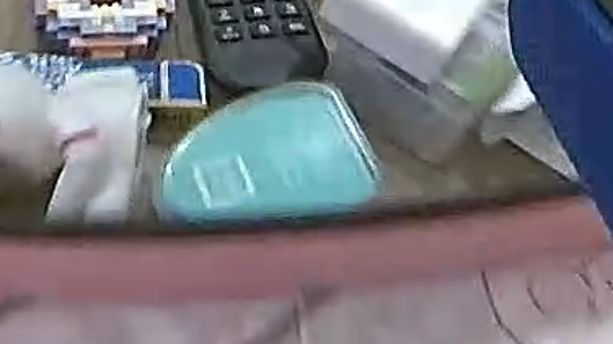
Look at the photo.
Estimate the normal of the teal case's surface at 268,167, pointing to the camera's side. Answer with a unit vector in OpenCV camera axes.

(0.13, -0.41, -0.90)

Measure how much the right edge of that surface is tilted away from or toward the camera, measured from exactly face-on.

away from the camera by 6 deg

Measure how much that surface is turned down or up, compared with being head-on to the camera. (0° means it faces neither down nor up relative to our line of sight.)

up by 25 deg

